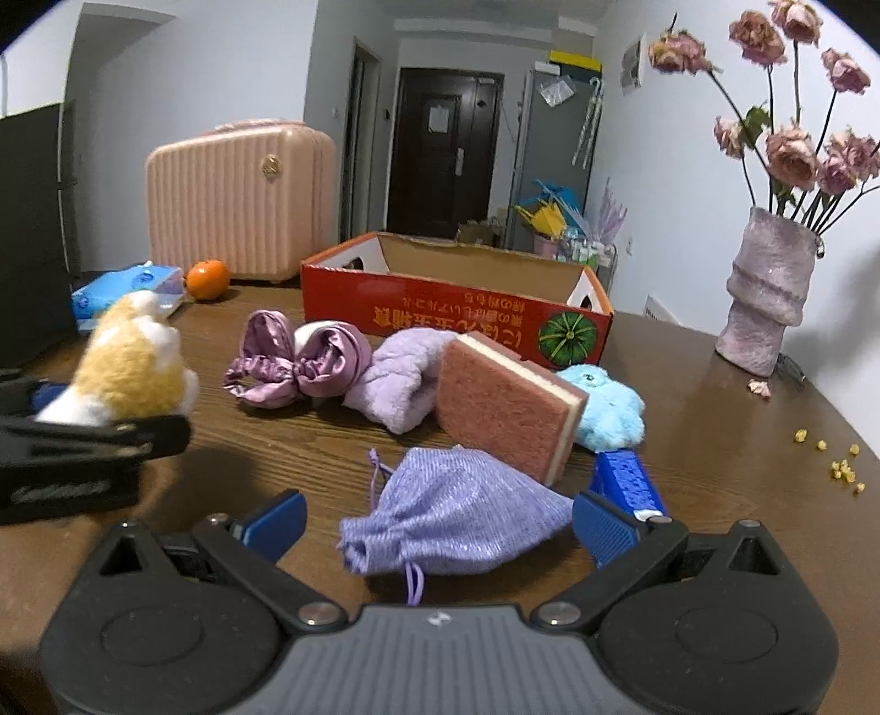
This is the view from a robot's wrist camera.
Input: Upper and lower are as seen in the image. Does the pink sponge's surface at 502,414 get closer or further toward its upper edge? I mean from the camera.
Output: closer
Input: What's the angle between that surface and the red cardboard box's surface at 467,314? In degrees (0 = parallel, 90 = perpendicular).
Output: 37 degrees
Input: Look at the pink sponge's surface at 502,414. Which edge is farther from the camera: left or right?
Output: left
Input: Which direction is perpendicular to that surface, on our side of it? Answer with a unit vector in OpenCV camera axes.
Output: x=-0.75, y=0.22, z=-0.63
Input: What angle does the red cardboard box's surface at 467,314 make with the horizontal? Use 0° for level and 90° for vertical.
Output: 88 degrees
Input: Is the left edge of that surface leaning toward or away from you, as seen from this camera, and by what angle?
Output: away by 10 degrees
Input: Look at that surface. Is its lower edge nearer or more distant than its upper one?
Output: more distant
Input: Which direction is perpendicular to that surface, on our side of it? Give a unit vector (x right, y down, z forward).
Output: x=-0.21, y=0.46, z=-0.86
